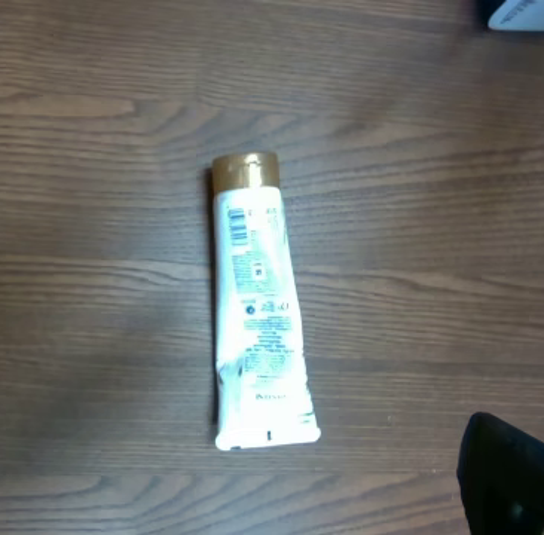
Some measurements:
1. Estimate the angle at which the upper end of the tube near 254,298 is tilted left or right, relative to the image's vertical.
4 deg left.
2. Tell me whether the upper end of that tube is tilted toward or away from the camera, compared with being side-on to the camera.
Toward the camera.
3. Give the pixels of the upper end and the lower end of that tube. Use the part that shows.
244,154 and 265,448
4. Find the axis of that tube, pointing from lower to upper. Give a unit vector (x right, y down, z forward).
x=-0.07, y=-0.99, z=-0.09
